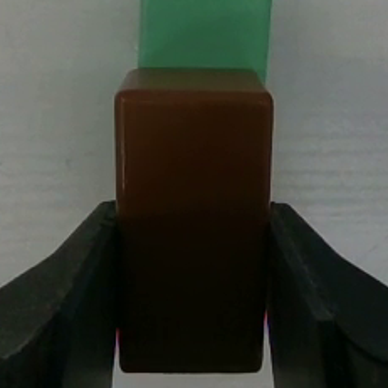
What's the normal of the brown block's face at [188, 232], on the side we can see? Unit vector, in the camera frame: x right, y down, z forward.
[0.04, 0.31, -0.95]
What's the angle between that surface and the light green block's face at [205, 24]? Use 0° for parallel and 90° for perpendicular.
3 deg.
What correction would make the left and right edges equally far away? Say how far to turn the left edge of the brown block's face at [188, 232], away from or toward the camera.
Turn it away from the camera by 2 deg.
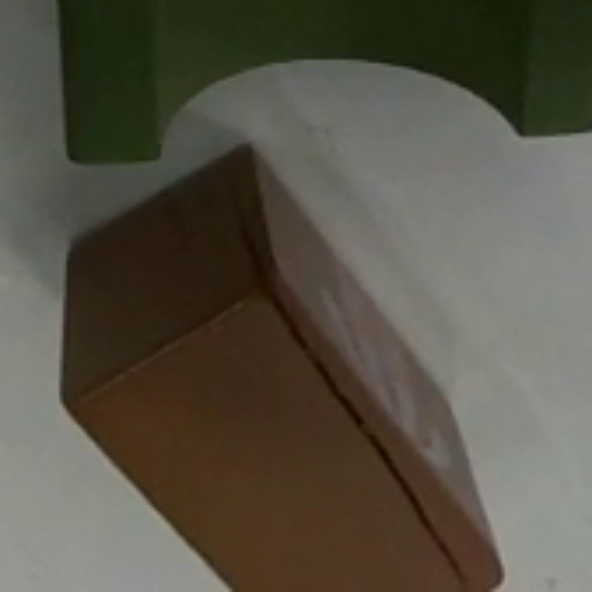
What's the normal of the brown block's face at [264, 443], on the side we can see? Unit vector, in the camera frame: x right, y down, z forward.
[0.13, 0.62, -0.78]
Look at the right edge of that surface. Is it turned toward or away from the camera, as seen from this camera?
Away.
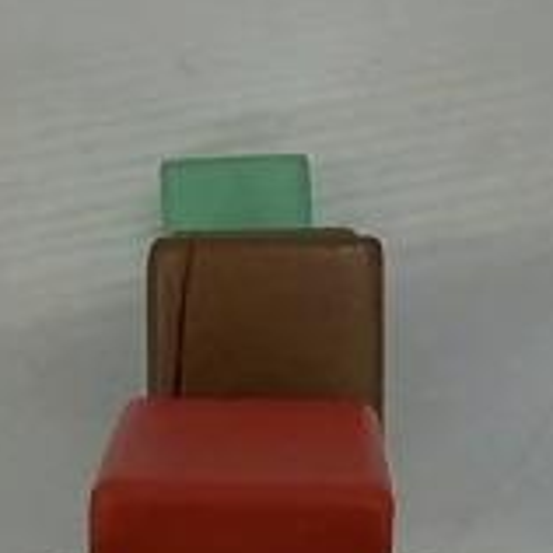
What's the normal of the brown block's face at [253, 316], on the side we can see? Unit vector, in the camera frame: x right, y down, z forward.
[0.03, -0.02, -1.00]
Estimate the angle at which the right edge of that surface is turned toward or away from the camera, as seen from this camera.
Away by 1 deg.
